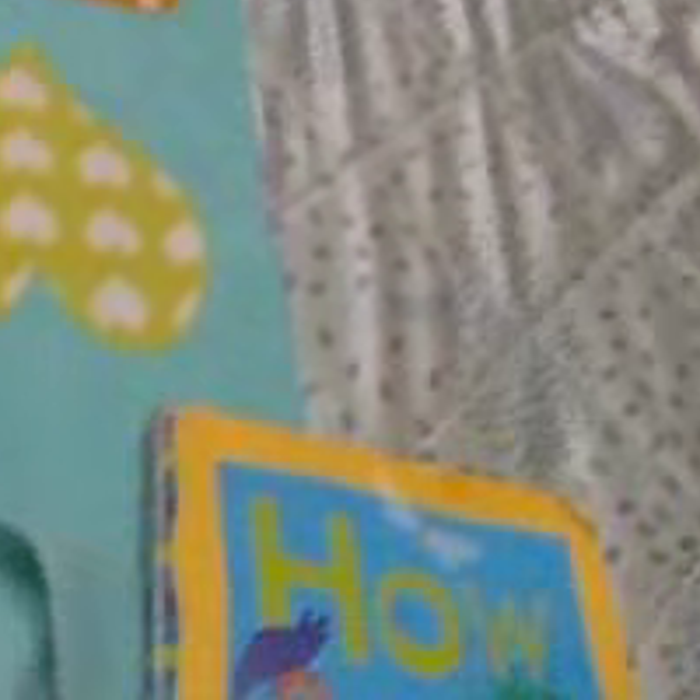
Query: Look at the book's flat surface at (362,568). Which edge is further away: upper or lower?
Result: The upper edge
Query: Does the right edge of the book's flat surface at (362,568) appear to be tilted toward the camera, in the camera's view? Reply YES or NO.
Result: NO
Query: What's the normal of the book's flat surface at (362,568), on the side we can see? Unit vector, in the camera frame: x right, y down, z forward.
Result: (0.47, -0.53, -0.70)
